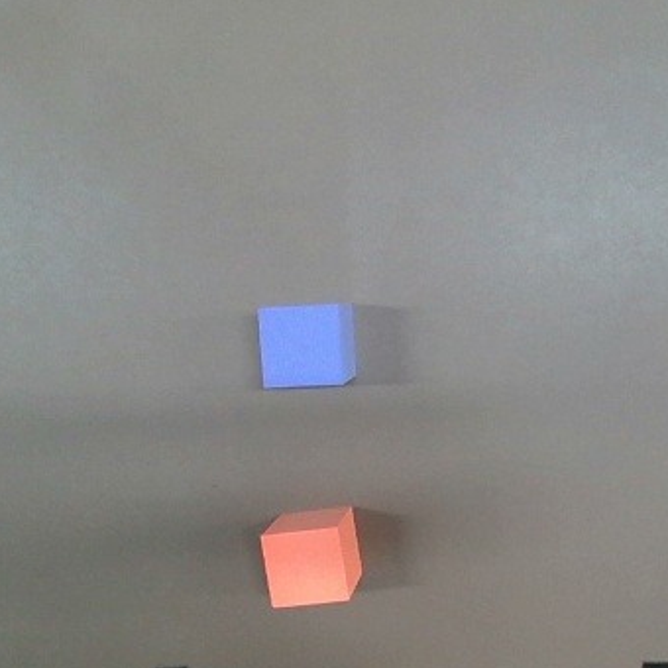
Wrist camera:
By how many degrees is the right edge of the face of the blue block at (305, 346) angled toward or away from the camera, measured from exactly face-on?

toward by 25°

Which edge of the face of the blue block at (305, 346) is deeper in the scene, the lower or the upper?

lower

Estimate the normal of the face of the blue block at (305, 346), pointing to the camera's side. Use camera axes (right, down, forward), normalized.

x=-0.38, y=0.26, z=-0.89

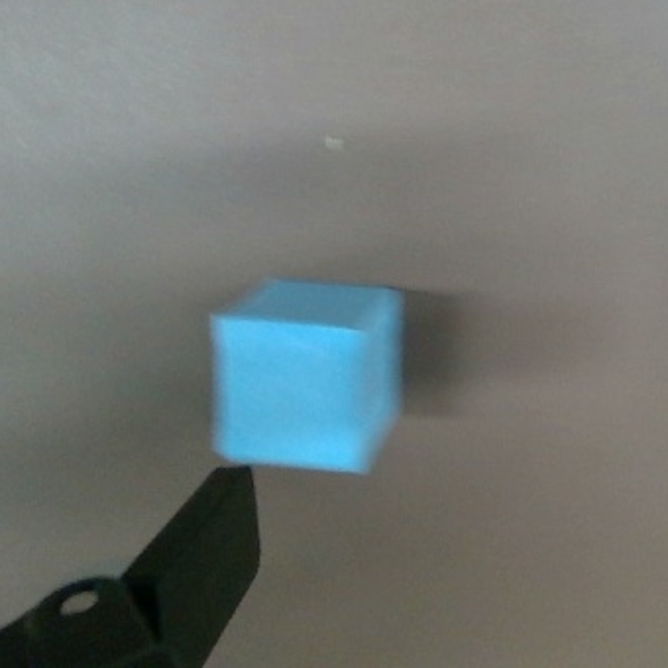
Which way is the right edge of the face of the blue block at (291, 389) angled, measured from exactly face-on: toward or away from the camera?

toward

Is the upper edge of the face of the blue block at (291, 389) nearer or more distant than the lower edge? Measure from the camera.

nearer

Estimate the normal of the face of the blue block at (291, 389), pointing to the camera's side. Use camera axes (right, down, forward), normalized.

x=-0.30, y=0.31, z=-0.90

